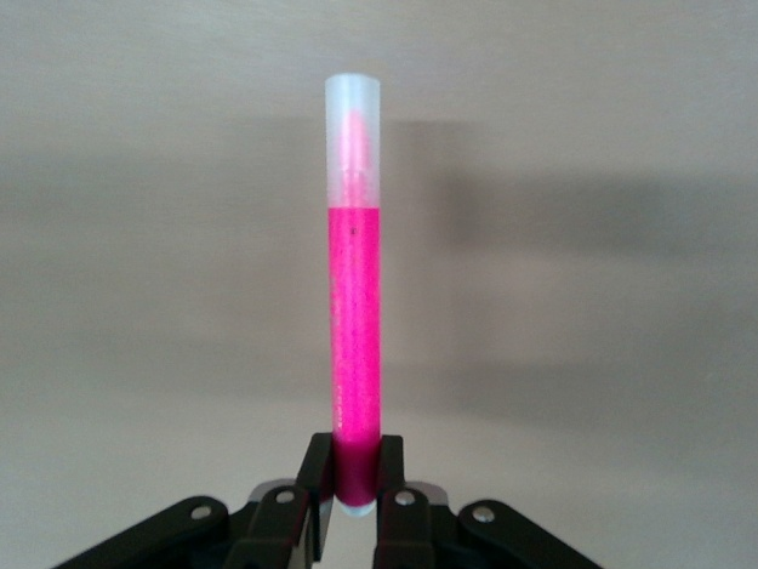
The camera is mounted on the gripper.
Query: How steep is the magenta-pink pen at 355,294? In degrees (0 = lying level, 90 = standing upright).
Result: 12 deg.
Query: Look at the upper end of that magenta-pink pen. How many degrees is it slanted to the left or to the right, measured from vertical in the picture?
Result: 1 deg to the left.
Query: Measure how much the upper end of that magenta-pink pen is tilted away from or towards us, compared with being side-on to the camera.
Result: 13 deg towards us.
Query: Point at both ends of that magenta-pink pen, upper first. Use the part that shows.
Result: 351,74 and 360,515
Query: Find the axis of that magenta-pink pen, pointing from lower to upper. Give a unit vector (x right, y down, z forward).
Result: (-0.01, -0.99, -0.16)
